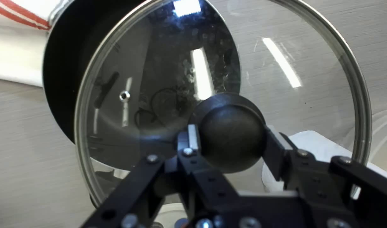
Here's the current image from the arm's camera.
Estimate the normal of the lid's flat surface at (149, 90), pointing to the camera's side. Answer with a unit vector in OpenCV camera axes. (0.03, 0.08, -1.00)
